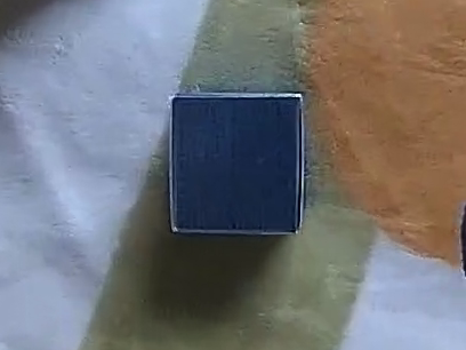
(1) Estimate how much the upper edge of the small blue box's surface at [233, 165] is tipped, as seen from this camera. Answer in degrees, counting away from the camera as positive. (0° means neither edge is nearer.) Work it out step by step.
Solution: Normal (right, down, forward): [-0.13, 0.14, -0.98]
Result: -7
